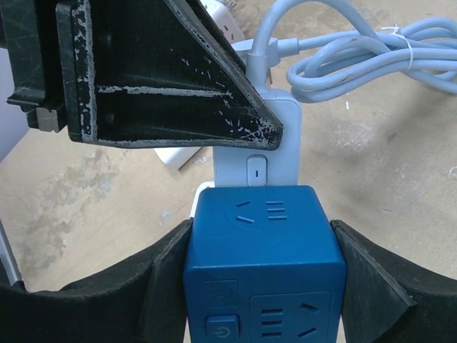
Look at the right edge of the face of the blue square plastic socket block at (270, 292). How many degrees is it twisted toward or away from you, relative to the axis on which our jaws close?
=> 5 degrees away
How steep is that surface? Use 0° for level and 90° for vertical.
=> 47 degrees
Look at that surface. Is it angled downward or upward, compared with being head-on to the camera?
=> down
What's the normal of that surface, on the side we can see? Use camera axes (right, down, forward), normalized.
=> x=-0.03, y=0.26, z=-0.97
